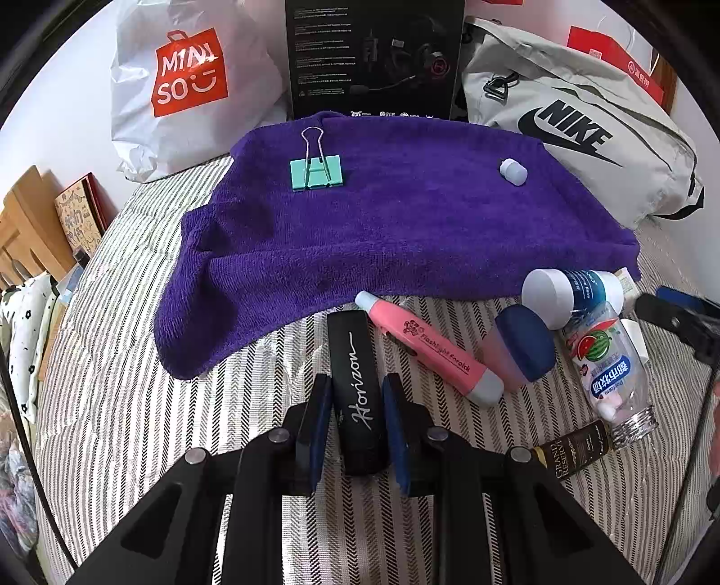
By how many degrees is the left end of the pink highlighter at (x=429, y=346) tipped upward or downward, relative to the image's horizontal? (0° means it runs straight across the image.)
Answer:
36 degrees upward
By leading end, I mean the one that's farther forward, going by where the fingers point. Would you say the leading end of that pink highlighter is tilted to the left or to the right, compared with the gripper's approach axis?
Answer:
to the left
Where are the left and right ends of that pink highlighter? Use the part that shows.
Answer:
(x=357, y=294) and (x=499, y=399)
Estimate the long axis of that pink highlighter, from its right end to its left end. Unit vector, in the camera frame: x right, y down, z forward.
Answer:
(-0.75, -0.53, 0.40)
